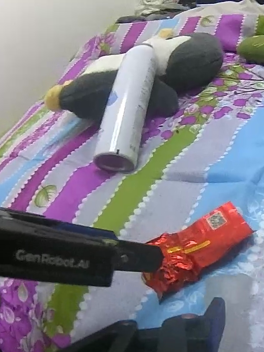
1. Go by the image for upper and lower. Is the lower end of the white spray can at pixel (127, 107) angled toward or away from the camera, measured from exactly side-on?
toward
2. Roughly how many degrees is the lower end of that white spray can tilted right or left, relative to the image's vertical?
14 degrees left
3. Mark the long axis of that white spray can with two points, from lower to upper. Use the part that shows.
(114, 172) and (146, 44)
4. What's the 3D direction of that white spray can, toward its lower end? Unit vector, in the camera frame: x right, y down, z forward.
[-0.11, 0.91, -0.40]
